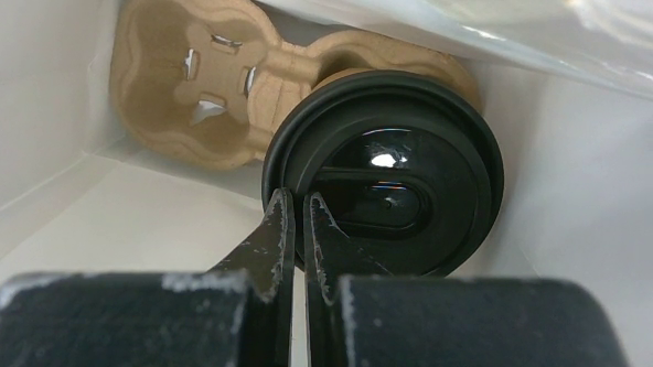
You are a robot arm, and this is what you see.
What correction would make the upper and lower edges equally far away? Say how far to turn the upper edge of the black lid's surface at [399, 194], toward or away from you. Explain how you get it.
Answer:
Normal (right, down, forward): (-0.05, 0.36, -0.93)
Result: turn it away from me by 23 degrees
